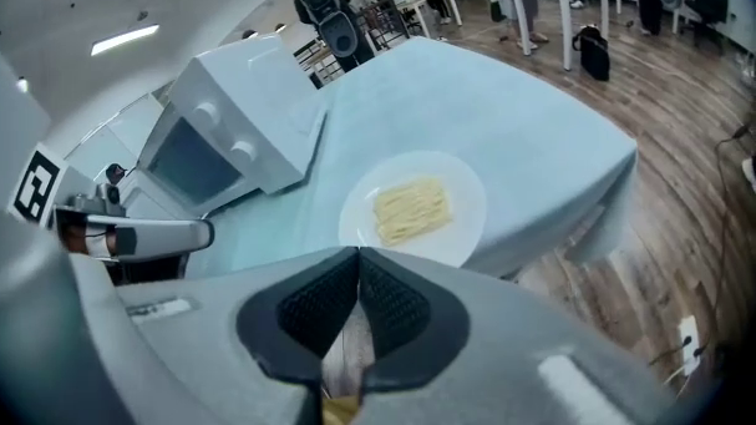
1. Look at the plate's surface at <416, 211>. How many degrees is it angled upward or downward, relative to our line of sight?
Up by 27°.
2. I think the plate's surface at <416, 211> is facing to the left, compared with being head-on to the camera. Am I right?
Yes.
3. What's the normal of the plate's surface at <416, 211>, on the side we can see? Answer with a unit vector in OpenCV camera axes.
(-0.42, -0.44, -0.79)
